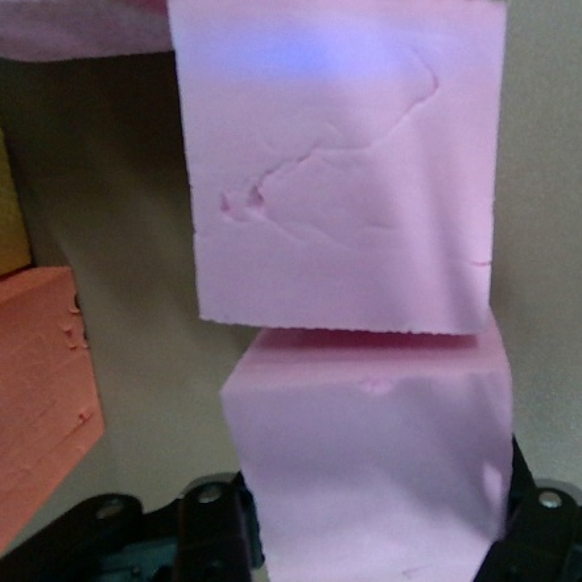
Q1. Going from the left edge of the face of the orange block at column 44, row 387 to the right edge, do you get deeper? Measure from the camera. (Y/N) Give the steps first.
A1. Normal (right, down, forward): [0.98, -0.04, -0.17]
Result: Y

